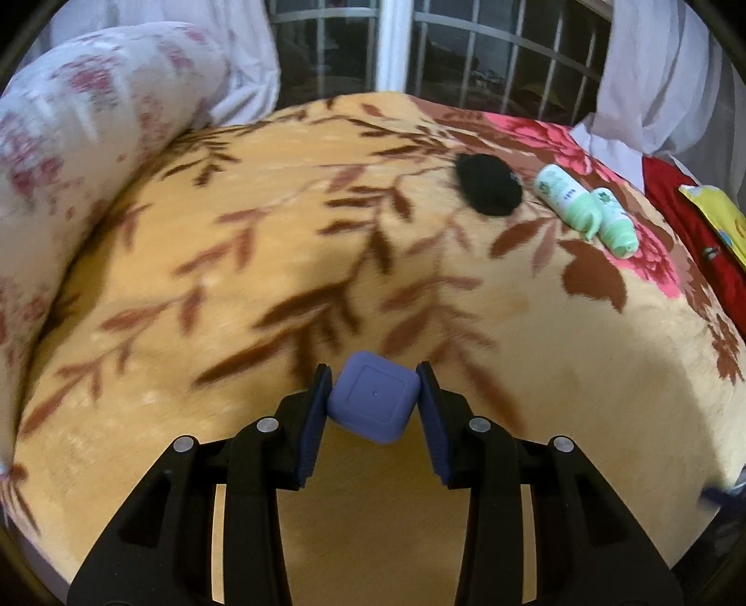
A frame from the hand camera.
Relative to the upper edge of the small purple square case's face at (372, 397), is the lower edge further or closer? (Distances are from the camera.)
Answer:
closer
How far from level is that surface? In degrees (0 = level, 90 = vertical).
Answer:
5°
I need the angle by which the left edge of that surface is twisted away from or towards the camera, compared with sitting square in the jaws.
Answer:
4° towards the camera
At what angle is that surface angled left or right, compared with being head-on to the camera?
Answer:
5° right
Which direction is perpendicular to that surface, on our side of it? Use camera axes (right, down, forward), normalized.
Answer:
[0.08, -0.51, -0.86]
